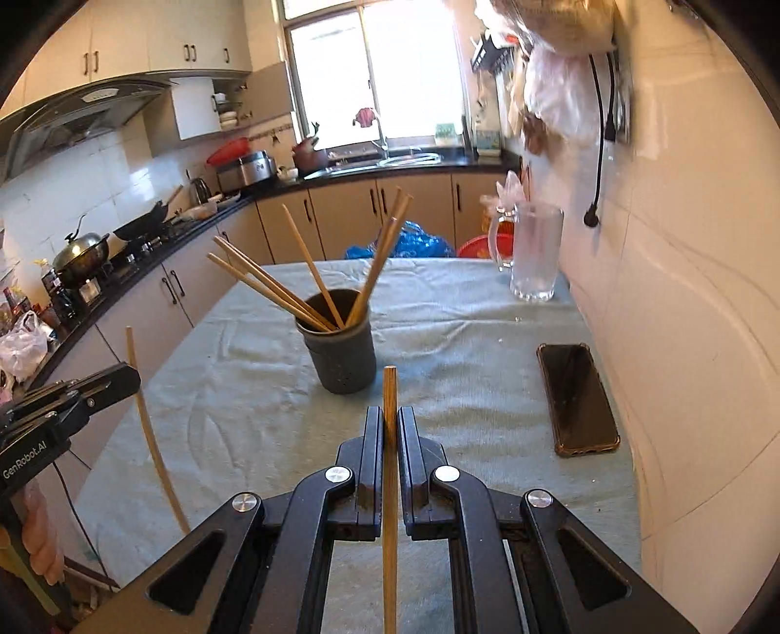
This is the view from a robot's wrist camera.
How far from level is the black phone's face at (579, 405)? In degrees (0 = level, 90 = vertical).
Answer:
3°
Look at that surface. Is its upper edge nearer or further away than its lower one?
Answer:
further away
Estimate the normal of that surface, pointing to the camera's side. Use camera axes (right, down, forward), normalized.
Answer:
(-0.17, -0.80, -0.58)
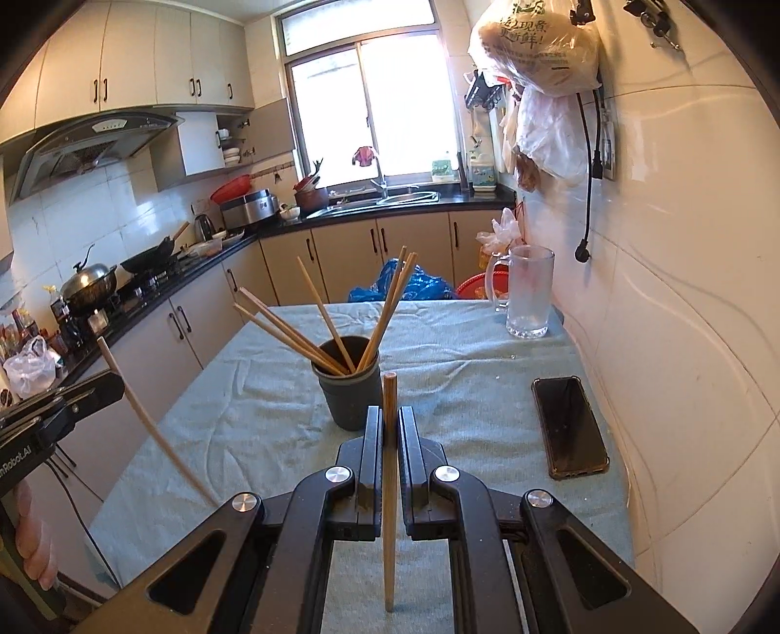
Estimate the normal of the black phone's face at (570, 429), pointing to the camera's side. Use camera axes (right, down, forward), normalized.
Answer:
(-0.19, -0.86, -0.48)
